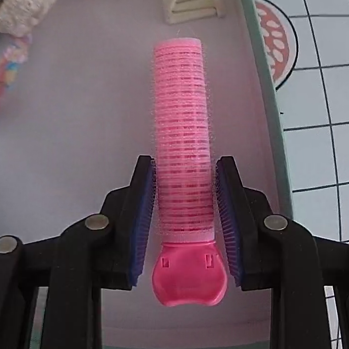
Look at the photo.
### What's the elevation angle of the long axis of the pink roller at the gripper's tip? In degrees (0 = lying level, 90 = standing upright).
1 degree

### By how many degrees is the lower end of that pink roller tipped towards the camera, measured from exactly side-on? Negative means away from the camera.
-1

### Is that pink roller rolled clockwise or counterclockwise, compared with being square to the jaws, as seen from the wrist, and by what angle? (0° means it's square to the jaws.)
counterclockwise by 3 degrees

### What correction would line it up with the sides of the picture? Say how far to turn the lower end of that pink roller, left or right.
turn it left by 2 degrees

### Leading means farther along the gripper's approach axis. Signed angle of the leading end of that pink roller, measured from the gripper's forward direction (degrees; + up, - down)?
60

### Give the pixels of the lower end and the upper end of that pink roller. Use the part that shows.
(190, 306) and (180, 38)

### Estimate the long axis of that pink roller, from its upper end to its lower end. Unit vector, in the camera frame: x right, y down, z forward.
(0.03, 1.00, 0.02)

